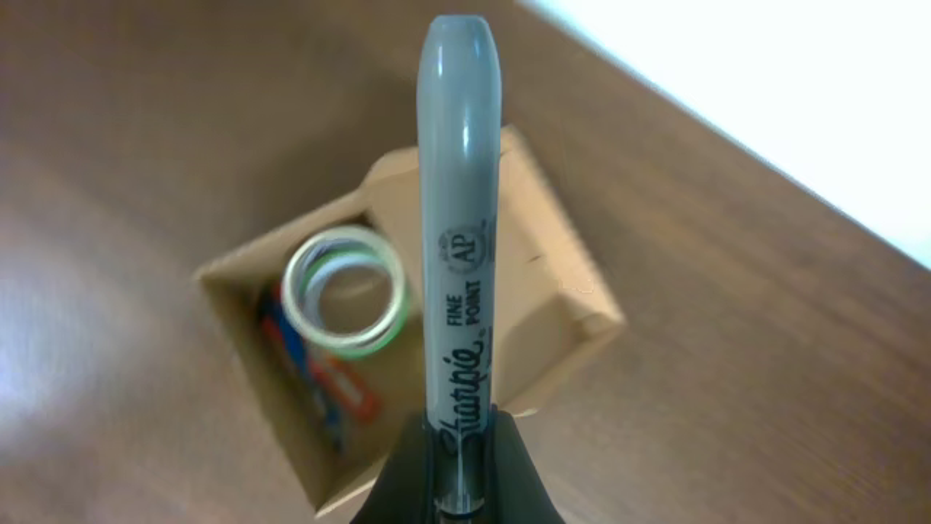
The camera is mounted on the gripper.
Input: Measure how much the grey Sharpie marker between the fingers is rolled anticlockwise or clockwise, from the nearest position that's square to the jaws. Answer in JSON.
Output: {"direction": "none", "degrees": 0}
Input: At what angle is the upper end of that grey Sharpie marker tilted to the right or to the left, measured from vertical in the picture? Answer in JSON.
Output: {"direction": "none", "degrees": 0}
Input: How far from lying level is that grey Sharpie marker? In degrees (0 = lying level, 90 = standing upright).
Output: 31 degrees
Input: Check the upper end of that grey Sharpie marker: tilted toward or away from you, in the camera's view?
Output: toward
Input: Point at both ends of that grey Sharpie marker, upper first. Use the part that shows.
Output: column 460, row 16 and column 457, row 517
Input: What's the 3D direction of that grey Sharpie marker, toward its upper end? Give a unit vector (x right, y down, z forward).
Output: x=0.01, y=-0.93, z=-0.37
